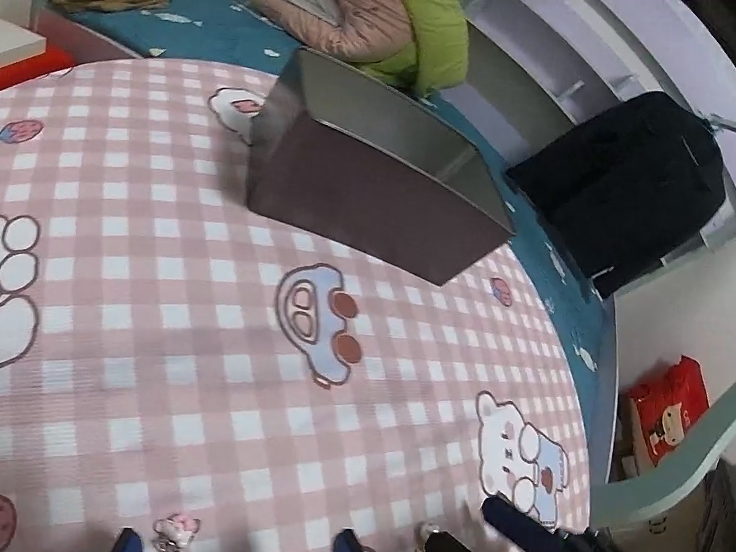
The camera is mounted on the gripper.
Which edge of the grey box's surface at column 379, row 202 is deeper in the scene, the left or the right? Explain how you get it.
Normal (right, down, forward): [0.07, 0.81, -0.59]
Result: The right edge
